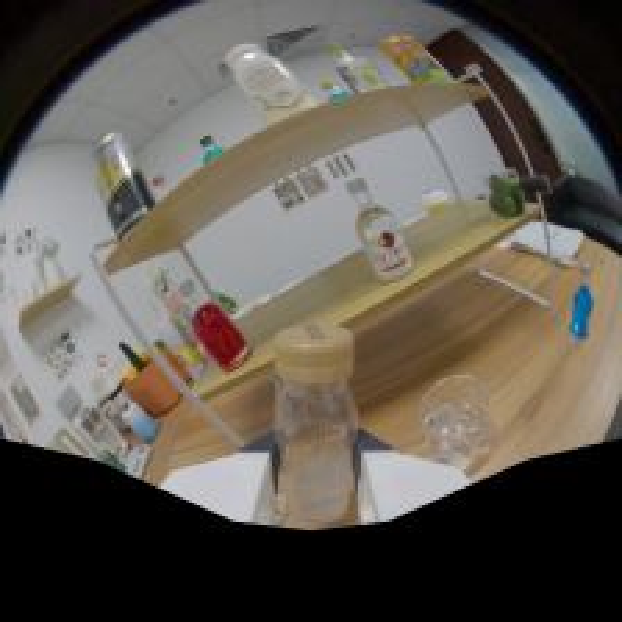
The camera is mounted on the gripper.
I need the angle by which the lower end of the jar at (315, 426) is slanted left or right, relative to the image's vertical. 1 deg right
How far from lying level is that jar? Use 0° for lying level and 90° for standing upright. 58 deg
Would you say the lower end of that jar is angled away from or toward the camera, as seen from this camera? Away from the camera
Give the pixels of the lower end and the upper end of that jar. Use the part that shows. (318, 523) and (313, 326)
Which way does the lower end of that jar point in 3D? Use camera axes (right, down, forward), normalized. (0.03, 0.99, 0.11)
